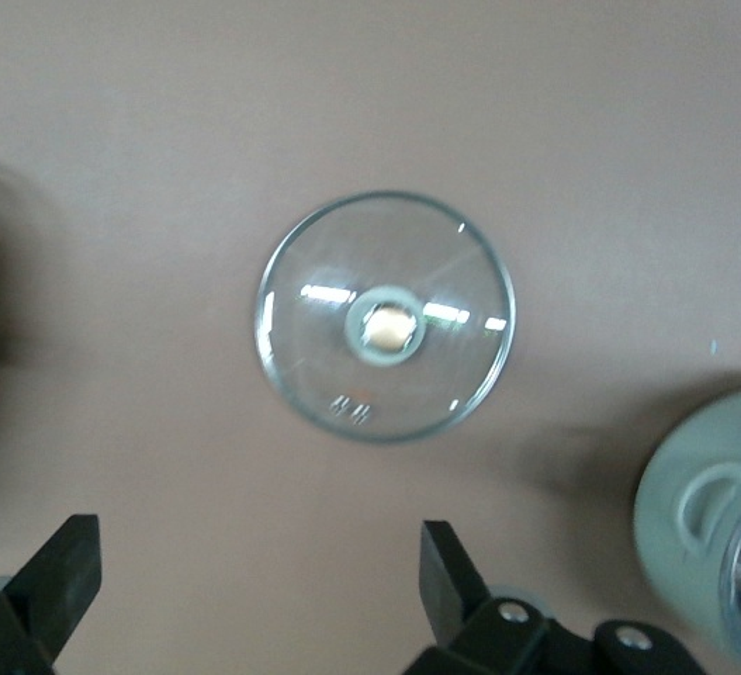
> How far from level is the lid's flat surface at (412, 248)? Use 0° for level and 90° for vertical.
0 degrees.
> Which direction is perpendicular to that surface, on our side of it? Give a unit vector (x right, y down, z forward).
(0.06, 0.12, -0.99)
